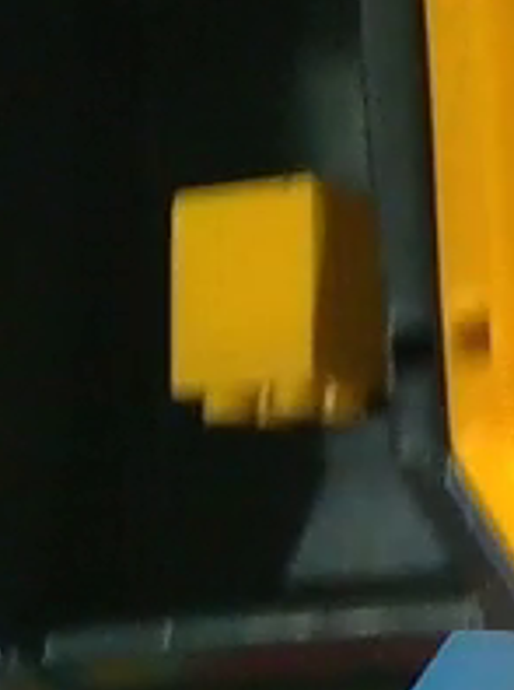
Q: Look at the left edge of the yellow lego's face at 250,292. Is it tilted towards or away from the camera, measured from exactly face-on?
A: Away from the camera.
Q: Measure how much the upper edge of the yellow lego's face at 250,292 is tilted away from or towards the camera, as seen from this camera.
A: 10° away from the camera.
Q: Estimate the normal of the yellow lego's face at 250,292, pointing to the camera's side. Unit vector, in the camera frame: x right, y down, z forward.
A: (-0.56, -0.10, -0.82)
